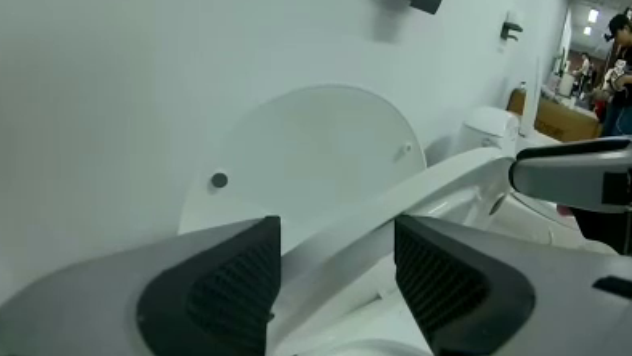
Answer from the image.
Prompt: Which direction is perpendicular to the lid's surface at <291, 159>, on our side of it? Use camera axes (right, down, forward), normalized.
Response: [0.47, 0.42, -0.77]

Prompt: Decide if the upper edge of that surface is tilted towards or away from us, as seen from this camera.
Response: Towards

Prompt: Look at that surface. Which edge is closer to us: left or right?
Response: Left

